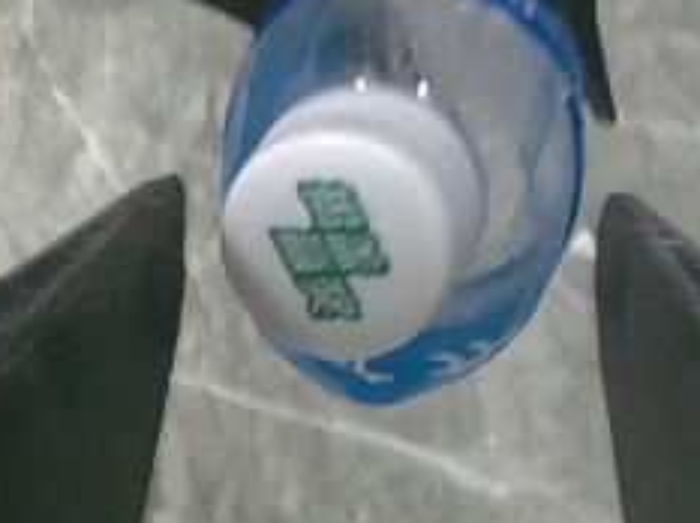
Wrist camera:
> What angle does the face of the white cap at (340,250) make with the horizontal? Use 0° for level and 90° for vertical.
44°
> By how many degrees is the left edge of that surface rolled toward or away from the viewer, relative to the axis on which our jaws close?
away by 5°
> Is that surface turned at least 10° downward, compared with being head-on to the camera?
yes
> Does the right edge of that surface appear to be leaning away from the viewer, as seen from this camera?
no
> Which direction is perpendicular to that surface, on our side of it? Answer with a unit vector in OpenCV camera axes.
[-0.17, 0.39, -0.90]
